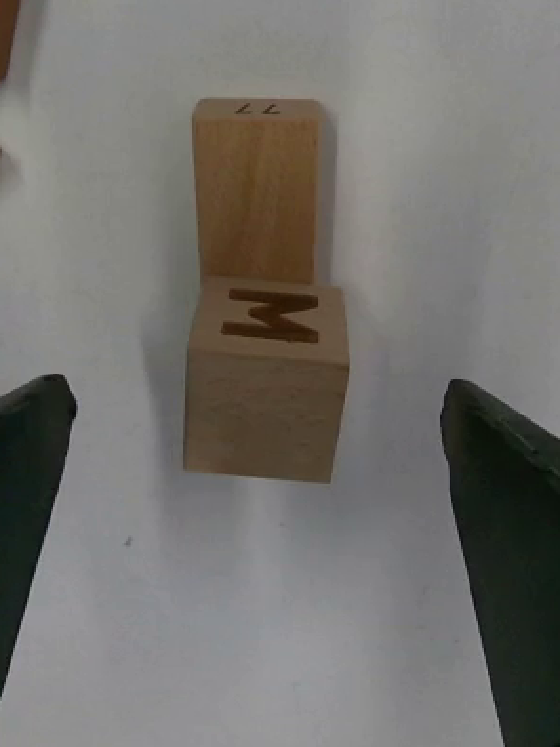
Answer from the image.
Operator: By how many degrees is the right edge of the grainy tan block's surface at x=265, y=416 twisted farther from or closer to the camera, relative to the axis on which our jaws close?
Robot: closer by 2°
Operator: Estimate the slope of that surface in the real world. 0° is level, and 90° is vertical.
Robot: 0°
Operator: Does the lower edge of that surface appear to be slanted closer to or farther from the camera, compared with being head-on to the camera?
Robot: farther
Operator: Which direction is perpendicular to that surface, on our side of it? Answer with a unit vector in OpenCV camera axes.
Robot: x=-0.04, y=0.57, z=-0.82
